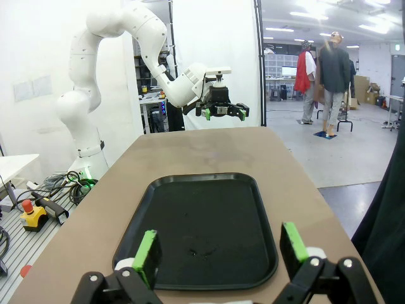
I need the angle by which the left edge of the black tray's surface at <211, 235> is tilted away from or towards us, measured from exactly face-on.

4 degrees away

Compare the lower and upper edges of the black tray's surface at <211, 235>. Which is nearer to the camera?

lower

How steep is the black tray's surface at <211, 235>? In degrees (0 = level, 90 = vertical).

1 degree

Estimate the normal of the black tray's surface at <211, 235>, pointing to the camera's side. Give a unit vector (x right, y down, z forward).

[-0.07, -0.92, -0.37]

